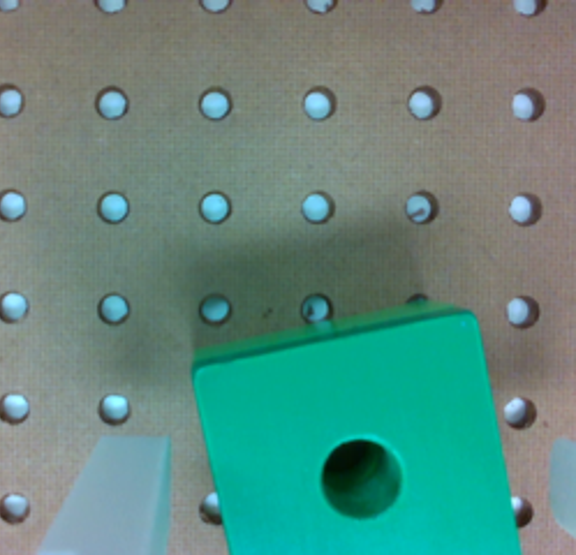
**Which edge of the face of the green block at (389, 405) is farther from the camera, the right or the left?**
the right edge

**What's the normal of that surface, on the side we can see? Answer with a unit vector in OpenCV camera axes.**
x=0.11, y=0.05, z=-0.99

